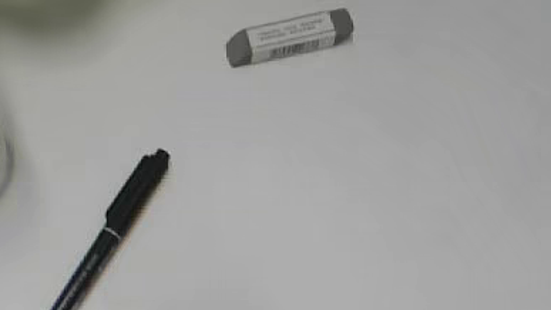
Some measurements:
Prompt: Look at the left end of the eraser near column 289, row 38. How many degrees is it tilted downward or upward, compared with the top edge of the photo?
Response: 12 degrees down.

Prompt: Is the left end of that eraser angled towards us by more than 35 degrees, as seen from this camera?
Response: No.

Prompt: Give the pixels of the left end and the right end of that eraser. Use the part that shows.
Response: column 227, row 52 and column 353, row 25

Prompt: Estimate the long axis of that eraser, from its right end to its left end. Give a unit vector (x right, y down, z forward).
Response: x=-0.96, y=0.19, z=-0.23

